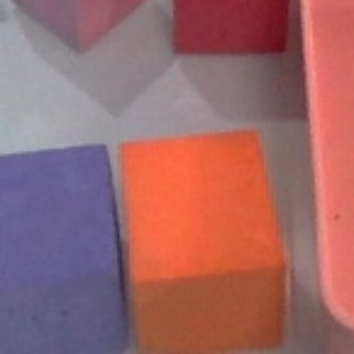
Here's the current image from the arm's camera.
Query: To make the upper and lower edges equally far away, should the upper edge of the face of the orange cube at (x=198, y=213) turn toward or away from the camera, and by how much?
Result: Turn it toward the camera by 29 degrees
